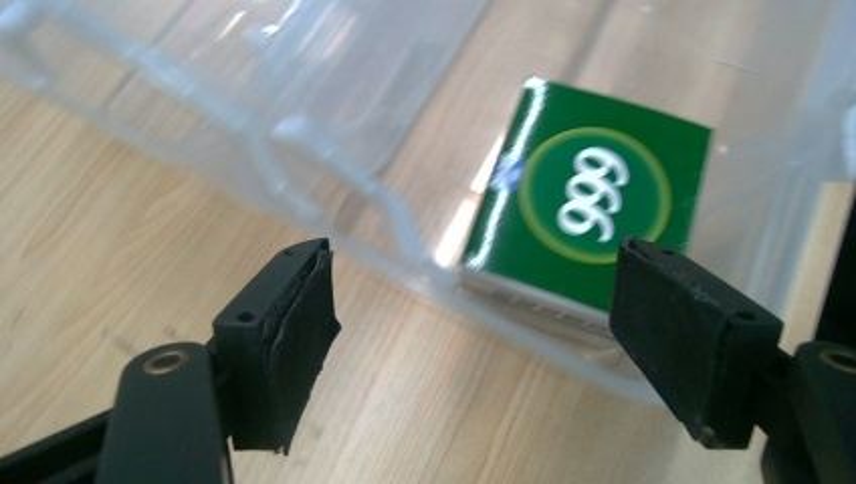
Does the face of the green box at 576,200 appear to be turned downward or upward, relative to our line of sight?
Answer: up
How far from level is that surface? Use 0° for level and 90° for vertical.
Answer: 1°
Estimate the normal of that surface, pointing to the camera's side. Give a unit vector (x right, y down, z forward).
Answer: [-0.08, -0.29, -0.95]
